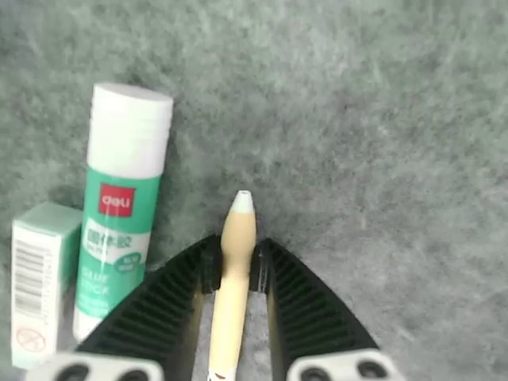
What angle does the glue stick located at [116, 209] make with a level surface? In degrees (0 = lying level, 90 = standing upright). 5 deg.
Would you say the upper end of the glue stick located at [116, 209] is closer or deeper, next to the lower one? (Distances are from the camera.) Closer.
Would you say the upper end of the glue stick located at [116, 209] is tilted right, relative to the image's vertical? Yes.
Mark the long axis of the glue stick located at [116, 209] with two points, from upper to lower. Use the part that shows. [136, 86] and [95, 341]
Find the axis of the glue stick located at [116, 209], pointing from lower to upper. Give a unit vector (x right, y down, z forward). x=0.24, y=-0.94, z=-0.24
